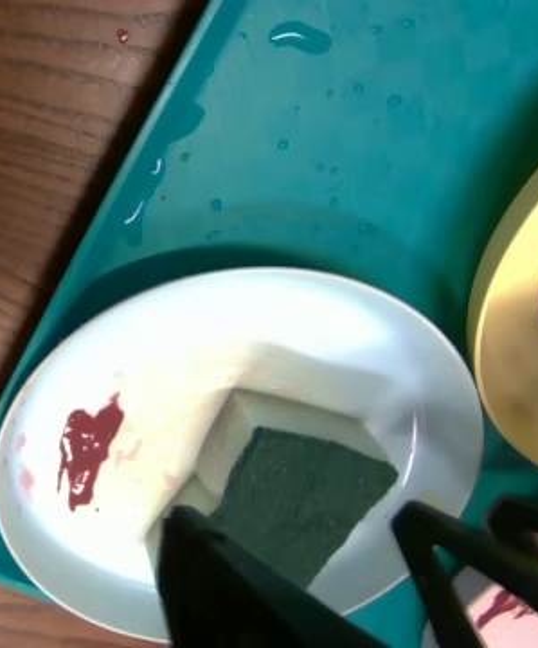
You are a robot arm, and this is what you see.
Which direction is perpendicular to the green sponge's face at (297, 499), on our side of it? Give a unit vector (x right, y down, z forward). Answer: (0.35, 0.37, -0.86)
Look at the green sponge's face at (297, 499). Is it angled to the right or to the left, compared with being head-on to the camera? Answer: right
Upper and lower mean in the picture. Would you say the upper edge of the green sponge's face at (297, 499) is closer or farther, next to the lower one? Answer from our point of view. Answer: closer
